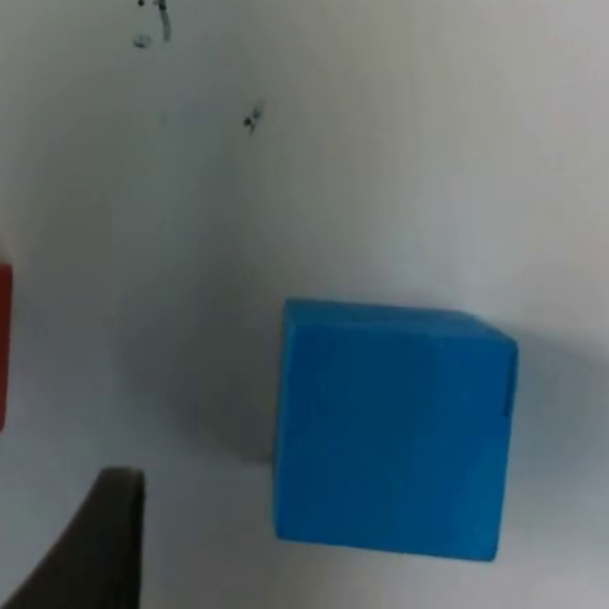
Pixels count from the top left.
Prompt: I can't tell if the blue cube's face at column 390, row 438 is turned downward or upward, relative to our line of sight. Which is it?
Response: downward

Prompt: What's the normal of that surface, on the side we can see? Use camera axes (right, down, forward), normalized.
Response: x=0.03, y=0.07, z=-1.00

